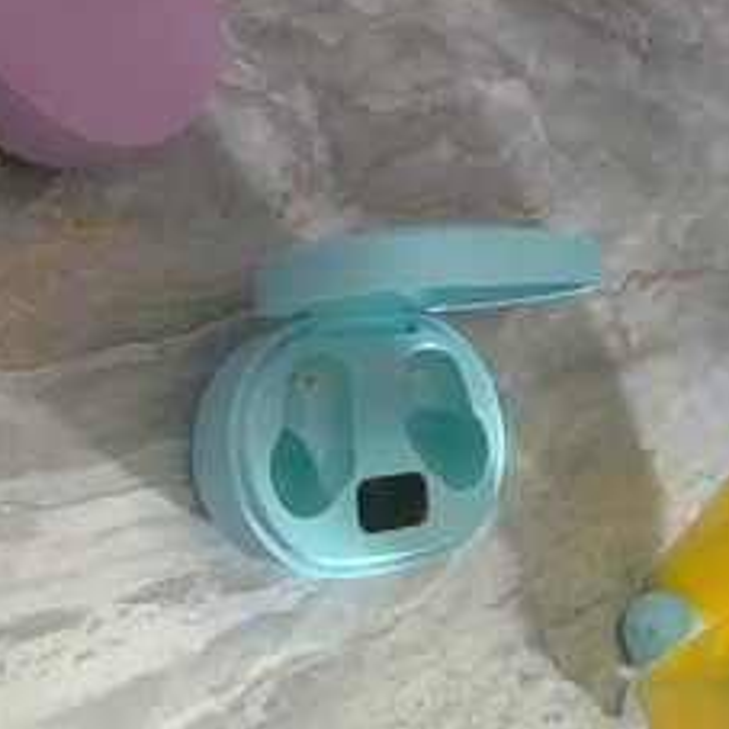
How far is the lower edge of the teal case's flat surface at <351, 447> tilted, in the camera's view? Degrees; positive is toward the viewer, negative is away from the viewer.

4

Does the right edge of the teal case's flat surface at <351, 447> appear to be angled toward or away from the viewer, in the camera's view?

away

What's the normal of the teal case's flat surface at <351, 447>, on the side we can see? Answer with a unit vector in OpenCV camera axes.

[0.63, -0.11, -0.77]

